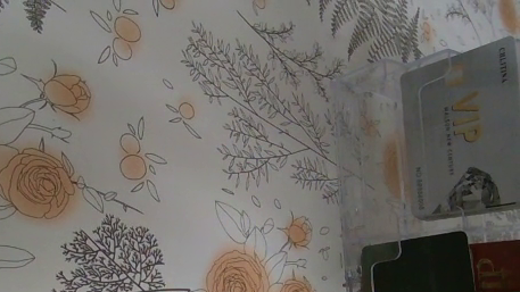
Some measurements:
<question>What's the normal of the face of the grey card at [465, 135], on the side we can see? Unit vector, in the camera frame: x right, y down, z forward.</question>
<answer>[-0.52, -0.14, -0.84]</answer>
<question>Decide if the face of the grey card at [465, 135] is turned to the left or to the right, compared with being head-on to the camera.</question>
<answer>Left.</answer>
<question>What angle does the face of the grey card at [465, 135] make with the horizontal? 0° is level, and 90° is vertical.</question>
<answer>76 degrees.</answer>
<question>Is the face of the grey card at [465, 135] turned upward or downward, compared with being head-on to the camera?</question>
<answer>Up.</answer>
